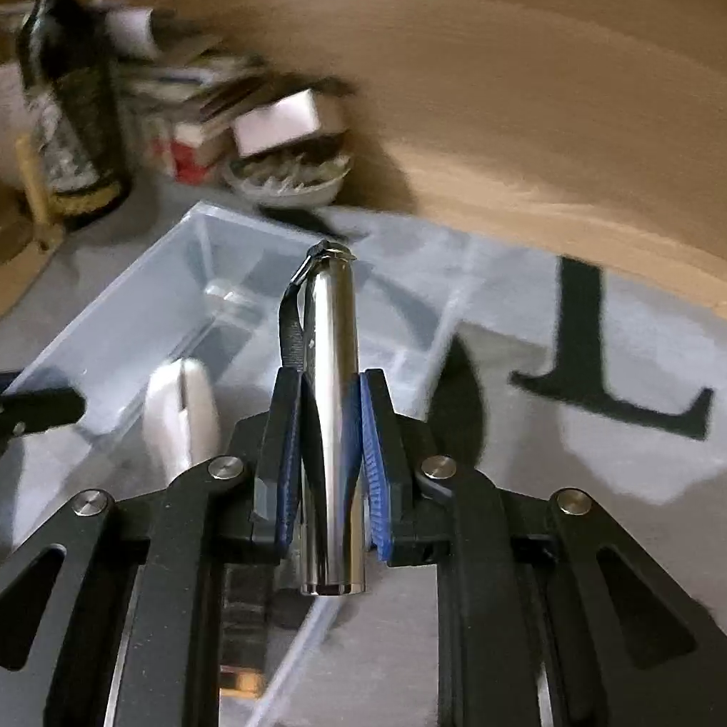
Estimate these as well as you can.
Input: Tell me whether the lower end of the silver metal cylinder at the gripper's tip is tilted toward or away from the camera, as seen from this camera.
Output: toward the camera
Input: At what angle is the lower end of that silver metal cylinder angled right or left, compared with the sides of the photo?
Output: 1 degree right
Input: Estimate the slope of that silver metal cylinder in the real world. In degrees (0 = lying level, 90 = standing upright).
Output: 15 degrees
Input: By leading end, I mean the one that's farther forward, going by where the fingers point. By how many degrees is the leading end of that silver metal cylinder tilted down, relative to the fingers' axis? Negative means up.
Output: -43
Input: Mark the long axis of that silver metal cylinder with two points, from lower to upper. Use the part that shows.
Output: (333, 595) and (326, 241)
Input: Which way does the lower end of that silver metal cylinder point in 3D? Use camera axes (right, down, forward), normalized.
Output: x=0.05, y=0.93, z=-0.35
